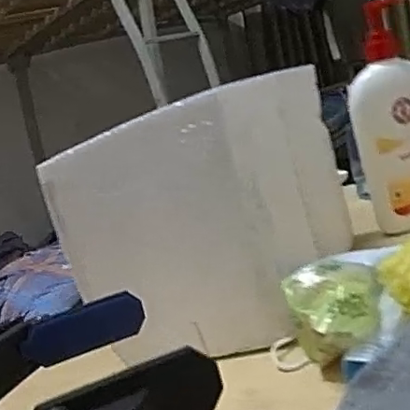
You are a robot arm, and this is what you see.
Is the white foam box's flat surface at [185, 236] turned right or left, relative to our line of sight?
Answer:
left
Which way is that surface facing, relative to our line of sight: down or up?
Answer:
down
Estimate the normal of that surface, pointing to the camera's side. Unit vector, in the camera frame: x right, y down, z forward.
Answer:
x=-0.46, y=0.30, z=-0.83
